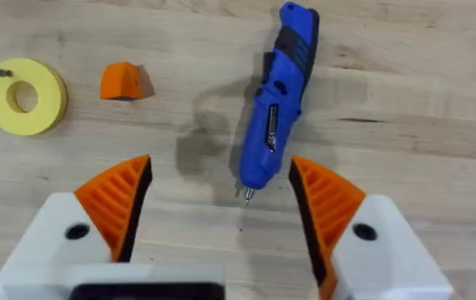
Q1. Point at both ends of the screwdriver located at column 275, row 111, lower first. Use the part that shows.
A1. column 245, row 204 and column 308, row 6

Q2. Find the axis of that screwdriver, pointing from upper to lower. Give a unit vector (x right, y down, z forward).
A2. x=-0.29, y=0.95, z=0.07

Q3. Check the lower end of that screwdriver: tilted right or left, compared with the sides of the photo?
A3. left

